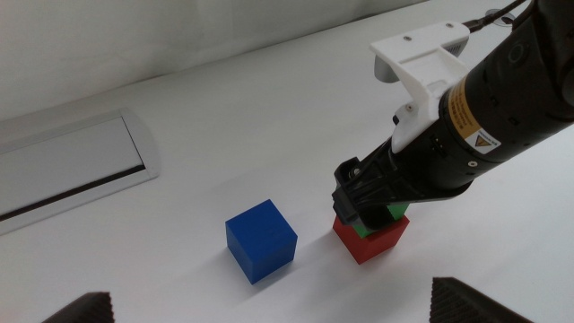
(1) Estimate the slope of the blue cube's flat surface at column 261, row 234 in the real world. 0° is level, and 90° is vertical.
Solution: 7 deg.
